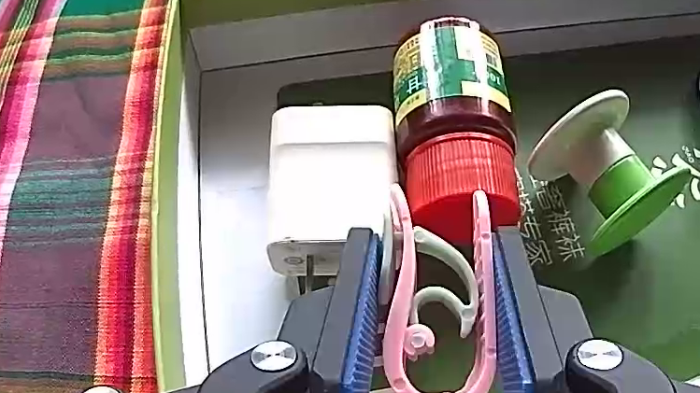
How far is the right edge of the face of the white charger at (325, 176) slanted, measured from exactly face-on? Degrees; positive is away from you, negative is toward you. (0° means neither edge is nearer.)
-6
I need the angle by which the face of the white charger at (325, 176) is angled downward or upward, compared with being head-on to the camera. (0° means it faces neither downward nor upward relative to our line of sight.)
Up by 31°.
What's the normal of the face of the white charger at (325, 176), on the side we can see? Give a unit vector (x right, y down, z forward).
(-0.06, -0.49, -0.87)
